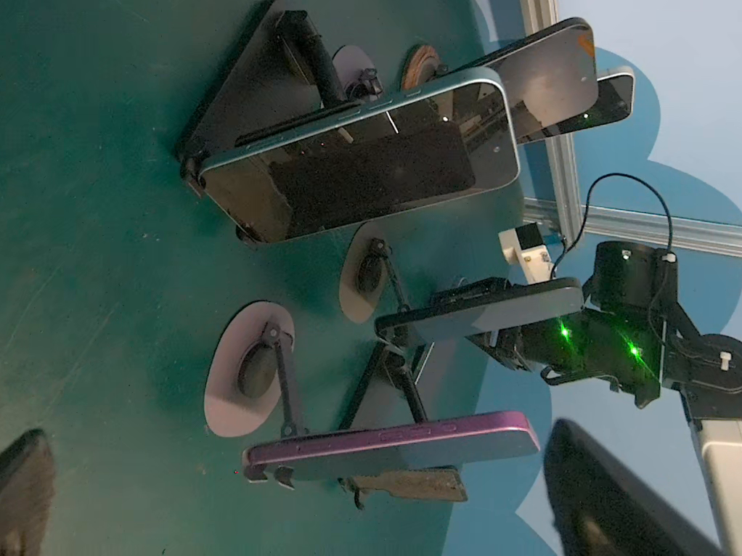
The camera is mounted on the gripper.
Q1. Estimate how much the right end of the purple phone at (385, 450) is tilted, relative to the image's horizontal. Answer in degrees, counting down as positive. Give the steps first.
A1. Ends: right (536, 433); left (242, 466)
Result: -6

